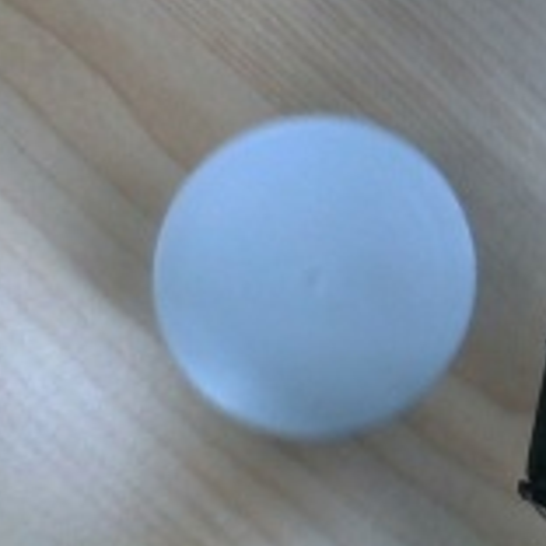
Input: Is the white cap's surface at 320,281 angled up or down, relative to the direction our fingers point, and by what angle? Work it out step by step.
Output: Normal (right, down, forward): x=0.07, y=0.14, z=-0.99
Fingers: x=-0.12, y=-0.24, z=0.96
Result: 6 degrees up
